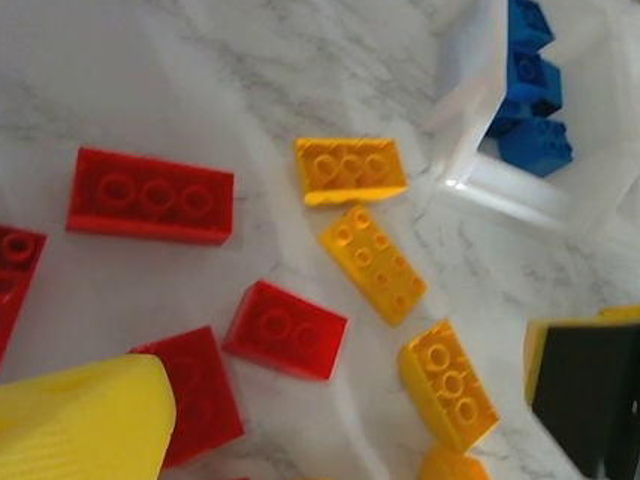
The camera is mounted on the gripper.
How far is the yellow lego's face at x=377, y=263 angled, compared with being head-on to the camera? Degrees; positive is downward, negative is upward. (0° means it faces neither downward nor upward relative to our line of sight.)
-16

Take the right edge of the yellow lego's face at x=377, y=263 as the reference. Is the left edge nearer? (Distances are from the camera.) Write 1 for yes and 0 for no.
1

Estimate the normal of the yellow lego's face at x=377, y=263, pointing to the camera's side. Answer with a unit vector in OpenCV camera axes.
[0.37, -0.28, -0.89]

